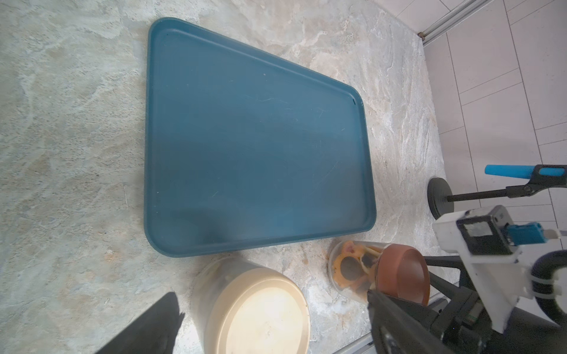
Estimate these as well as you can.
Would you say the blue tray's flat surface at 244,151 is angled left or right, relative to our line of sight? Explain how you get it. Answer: Normal (right, down, forward): x=0.52, y=-0.18, z=-0.83
Result: right
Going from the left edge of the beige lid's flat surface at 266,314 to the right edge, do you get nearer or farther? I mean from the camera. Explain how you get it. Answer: Normal (right, down, forward): x=0.51, y=-0.15, z=-0.85
Result: farther
